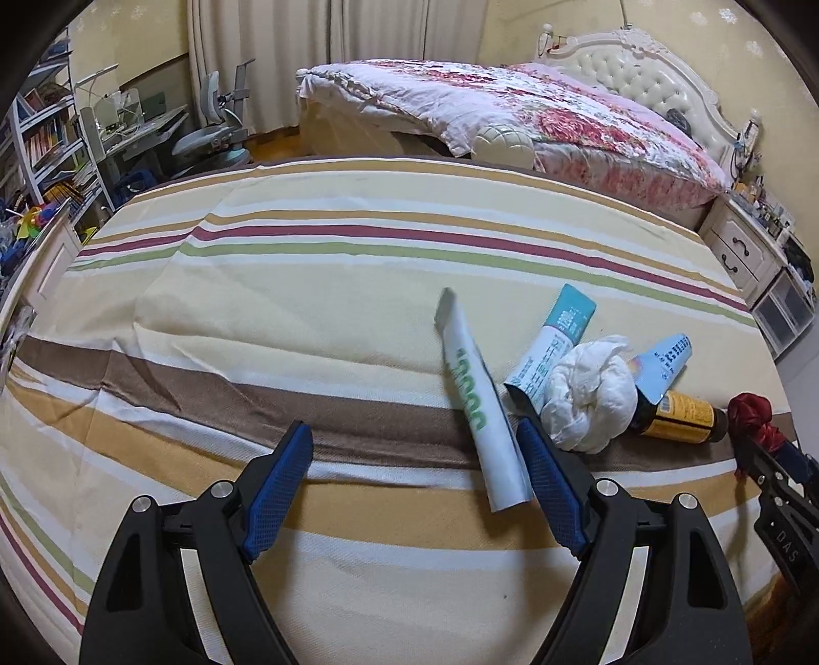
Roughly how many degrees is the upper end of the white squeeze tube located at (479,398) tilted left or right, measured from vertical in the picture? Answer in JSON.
{"direction": "left", "degrees": 20}

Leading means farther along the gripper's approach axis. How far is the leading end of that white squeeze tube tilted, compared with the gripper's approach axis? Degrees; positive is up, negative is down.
36

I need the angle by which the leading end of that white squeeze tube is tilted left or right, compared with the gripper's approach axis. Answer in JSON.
{"direction": "left", "degrees": 14}

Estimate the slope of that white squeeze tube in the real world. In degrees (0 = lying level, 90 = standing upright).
5°

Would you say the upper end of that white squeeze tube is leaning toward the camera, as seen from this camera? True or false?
false

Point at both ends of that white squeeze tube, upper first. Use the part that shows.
(438,291) and (516,505)

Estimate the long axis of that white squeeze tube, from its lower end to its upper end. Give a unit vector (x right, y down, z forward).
x=-0.20, y=-0.74, z=0.64

